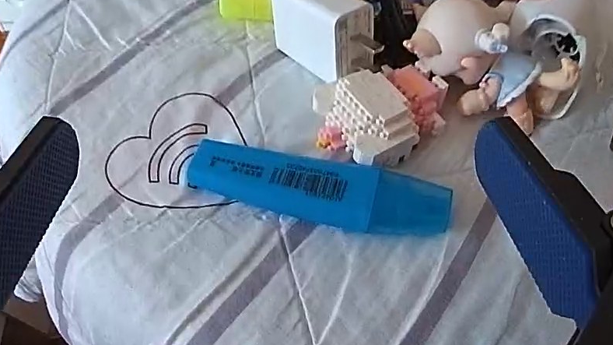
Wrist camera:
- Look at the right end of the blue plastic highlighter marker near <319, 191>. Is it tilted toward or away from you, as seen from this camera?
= toward
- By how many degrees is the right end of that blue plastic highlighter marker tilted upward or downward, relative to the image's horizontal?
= down by 12 deg
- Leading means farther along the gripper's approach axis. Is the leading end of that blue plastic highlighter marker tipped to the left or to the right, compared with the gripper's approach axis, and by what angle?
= left by 69 deg
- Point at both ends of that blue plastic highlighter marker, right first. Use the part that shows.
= <450, 214> and <190, 158>
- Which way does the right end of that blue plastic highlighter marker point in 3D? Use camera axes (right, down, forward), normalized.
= (0.96, 0.22, -0.18)
